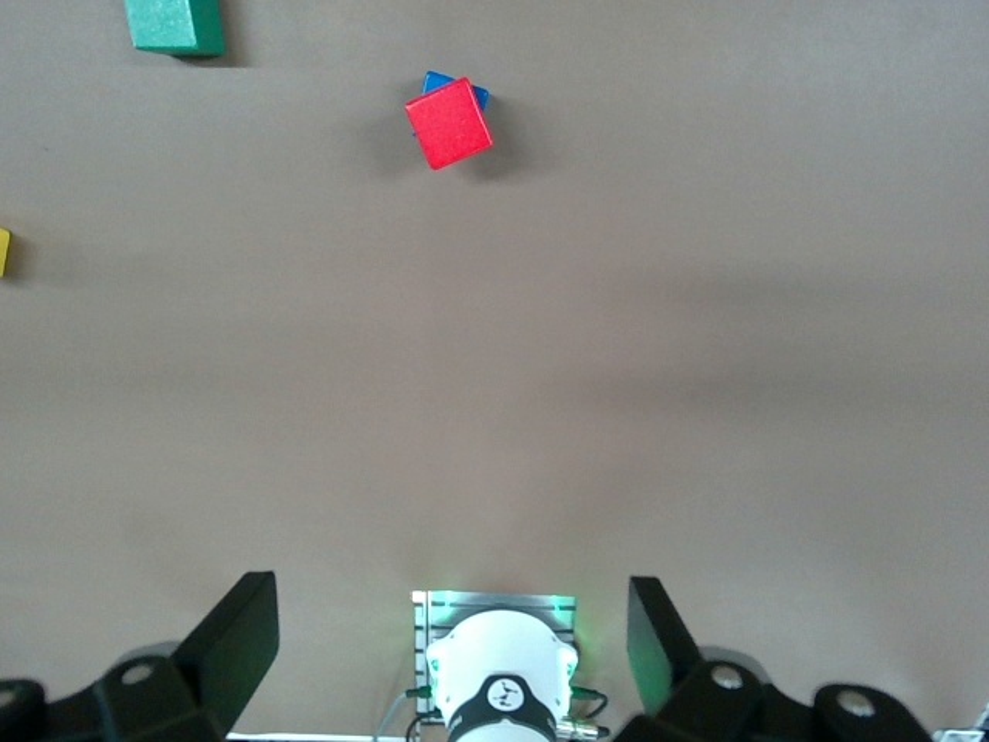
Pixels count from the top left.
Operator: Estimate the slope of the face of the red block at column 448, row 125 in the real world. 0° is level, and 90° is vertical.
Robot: 7°
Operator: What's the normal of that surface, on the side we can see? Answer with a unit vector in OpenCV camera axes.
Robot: x=-0.06, y=0.48, z=-0.87
